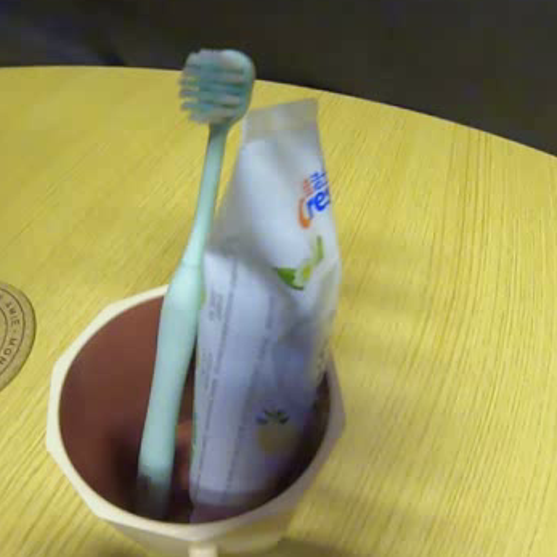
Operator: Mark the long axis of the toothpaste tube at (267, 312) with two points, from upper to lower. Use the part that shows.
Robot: (287, 97) and (234, 526)
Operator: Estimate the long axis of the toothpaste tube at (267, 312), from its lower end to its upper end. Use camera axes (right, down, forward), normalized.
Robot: [0.10, -0.92, -0.38]
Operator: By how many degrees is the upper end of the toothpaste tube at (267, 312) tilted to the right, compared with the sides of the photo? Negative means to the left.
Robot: 7
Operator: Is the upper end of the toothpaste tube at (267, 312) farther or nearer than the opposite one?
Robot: nearer
